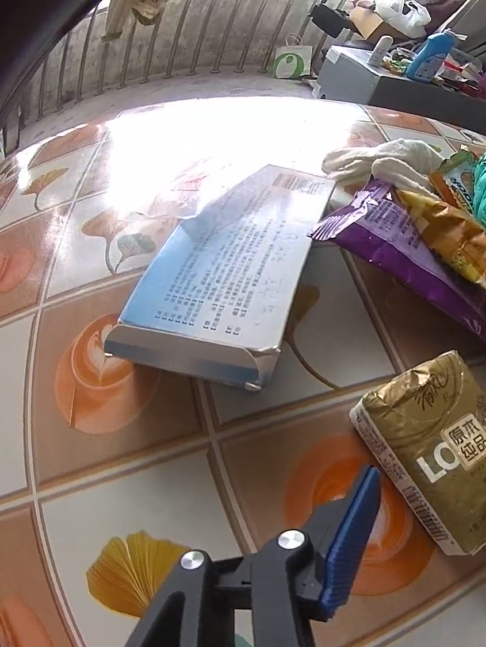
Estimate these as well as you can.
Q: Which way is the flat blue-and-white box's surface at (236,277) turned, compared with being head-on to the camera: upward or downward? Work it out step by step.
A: Normal (right, down, forward): [-0.02, -0.60, -0.80]
Result: Upward
